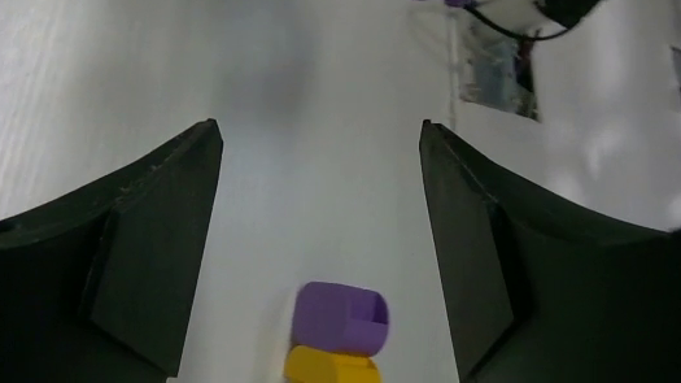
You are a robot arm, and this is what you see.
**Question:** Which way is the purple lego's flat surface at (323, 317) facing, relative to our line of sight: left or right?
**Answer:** left

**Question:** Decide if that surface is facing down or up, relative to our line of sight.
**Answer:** up

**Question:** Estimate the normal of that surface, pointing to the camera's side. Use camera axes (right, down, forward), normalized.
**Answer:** x=-0.79, y=-0.29, z=-0.54

